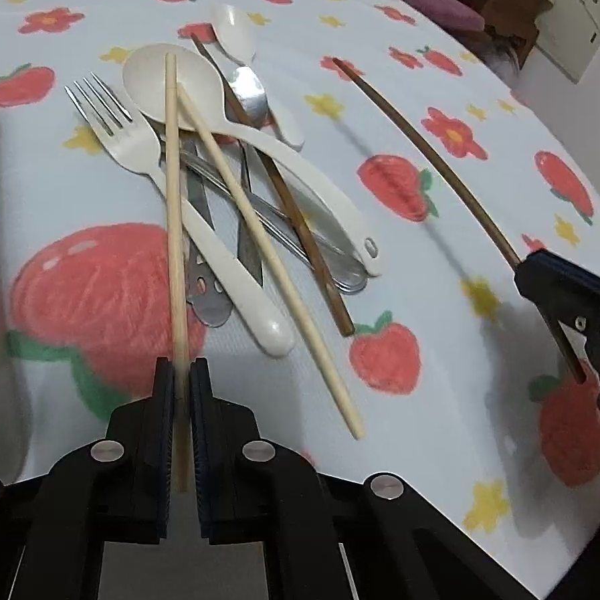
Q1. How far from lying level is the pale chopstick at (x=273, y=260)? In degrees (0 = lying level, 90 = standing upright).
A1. 5°.

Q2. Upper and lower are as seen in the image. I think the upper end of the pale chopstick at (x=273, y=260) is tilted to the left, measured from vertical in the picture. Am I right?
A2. Yes.

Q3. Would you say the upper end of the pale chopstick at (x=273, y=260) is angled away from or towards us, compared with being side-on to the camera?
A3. Away.

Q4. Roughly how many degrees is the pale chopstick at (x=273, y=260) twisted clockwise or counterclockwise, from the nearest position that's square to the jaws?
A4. 27° CCW.

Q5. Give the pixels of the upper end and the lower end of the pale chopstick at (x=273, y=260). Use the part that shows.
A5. (x=176, y=87) and (x=358, y=439)

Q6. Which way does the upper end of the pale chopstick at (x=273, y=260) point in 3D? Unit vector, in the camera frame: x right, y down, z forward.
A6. [-0.45, -0.87, 0.21]

